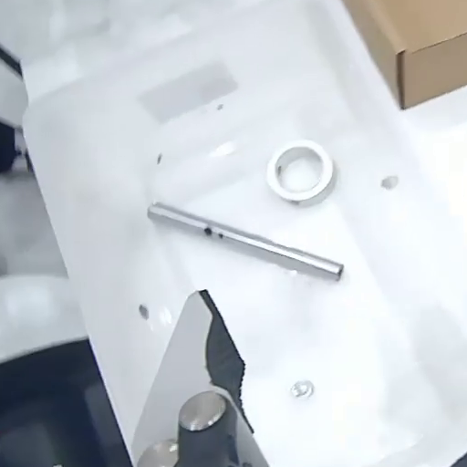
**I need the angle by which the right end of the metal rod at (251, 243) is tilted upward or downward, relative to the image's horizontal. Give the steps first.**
Ends: right (340, 275); left (148, 206)
Result: downward by 20 degrees

